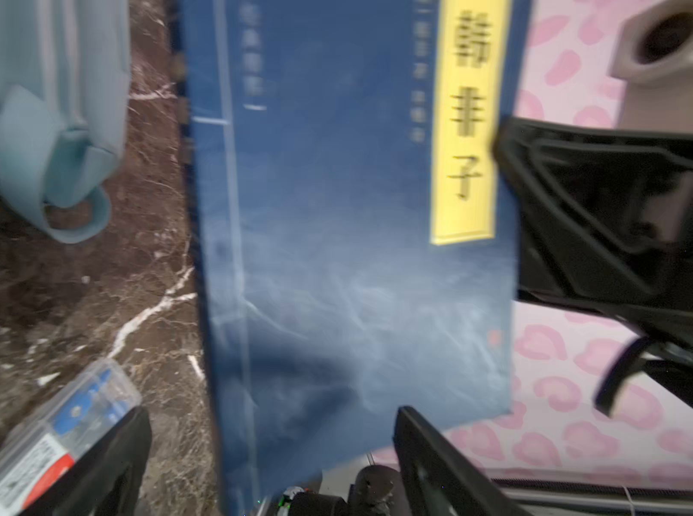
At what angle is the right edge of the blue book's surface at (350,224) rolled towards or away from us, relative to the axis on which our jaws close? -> 18° away from us.
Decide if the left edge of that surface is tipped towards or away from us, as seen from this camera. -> Towards us.
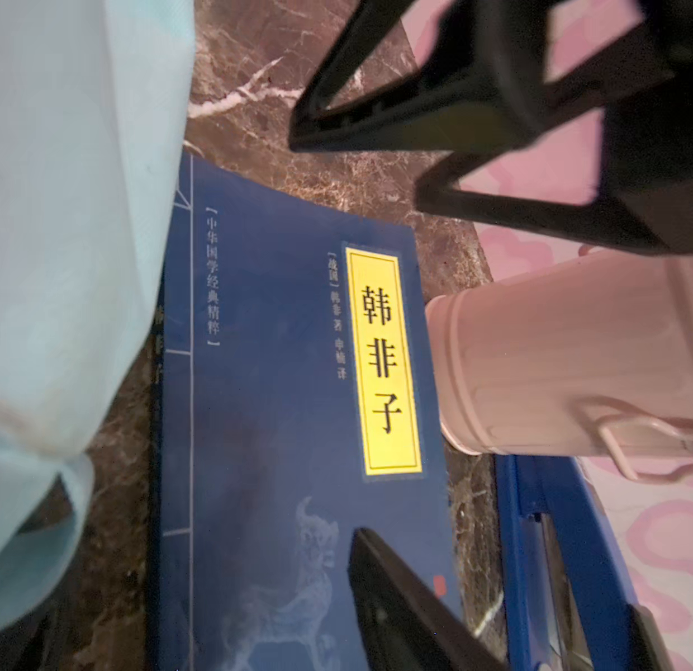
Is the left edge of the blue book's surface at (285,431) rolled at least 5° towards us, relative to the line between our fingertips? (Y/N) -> Y
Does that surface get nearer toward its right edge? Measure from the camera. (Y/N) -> N
